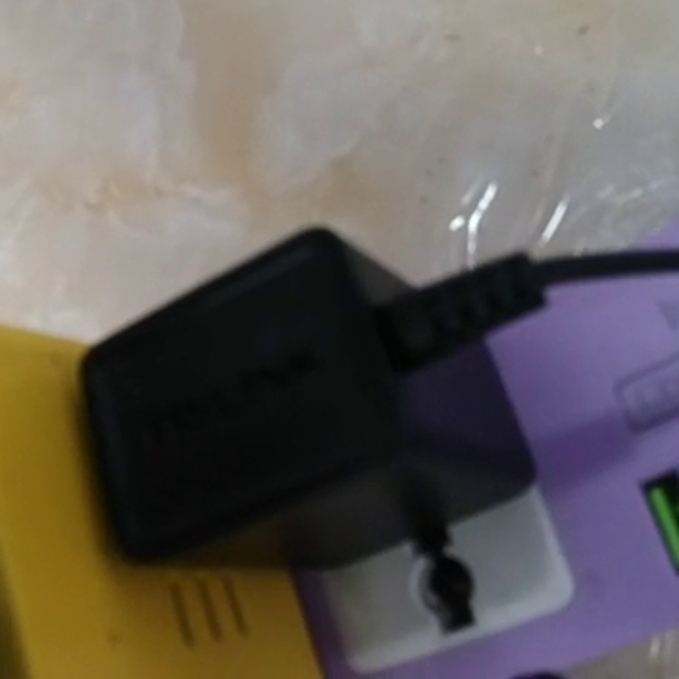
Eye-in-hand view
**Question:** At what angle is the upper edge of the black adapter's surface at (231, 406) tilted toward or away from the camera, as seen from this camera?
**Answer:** 9 degrees away from the camera

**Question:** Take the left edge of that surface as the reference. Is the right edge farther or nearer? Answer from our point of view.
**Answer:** nearer

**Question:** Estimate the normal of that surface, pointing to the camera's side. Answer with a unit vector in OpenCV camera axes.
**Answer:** [-0.42, -0.18, -0.89]

